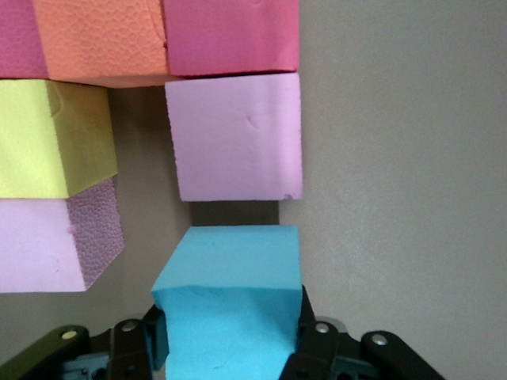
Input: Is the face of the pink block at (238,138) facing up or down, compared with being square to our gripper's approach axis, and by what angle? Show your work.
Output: Normal (right, down, forward): x=-0.09, y=0.28, z=-0.96
Fingers: x=0.01, y=-0.08, z=1.00
Result: Down by 12°.
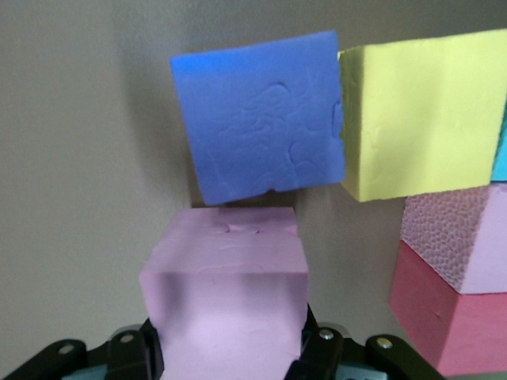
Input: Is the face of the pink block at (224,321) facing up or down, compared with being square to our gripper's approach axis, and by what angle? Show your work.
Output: Normal (right, down, forward): x=0.00, y=0.35, z=-0.94
Fingers: x=0.00, y=-0.11, z=0.99
Result: Down by 14°.
